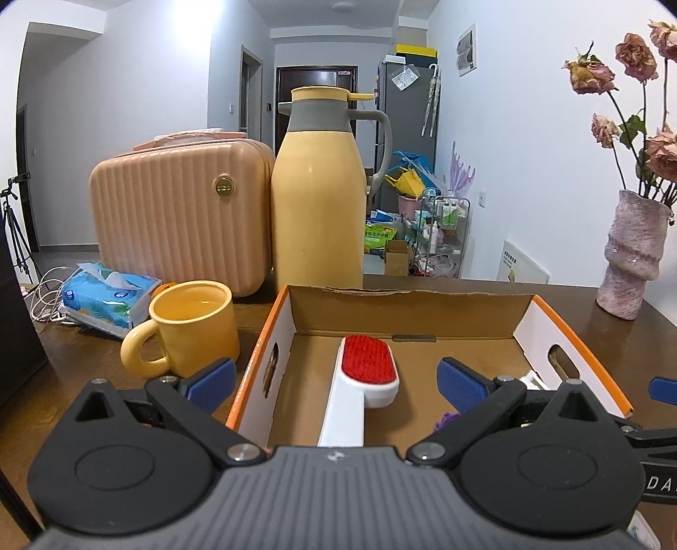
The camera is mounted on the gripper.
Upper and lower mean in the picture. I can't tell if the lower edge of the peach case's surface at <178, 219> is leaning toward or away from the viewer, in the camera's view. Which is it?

away from the viewer

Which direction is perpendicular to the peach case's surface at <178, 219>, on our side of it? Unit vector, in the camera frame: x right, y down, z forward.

[0.00, 0.40, -0.92]

